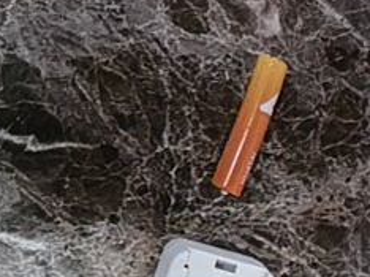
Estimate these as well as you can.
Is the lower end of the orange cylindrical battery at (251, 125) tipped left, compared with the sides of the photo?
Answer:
Yes.
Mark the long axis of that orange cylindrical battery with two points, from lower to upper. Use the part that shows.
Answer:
(224, 191) and (275, 58)
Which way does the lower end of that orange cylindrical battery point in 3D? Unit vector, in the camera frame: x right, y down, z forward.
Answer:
x=-0.41, y=0.91, z=-0.05
